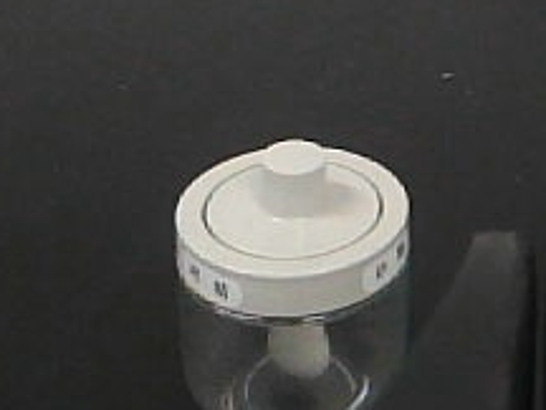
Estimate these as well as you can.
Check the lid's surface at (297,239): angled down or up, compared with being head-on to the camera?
up
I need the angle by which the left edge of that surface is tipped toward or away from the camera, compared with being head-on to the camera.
3 degrees away from the camera
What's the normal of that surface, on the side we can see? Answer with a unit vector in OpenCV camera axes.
x=-0.03, y=-0.81, z=-0.59
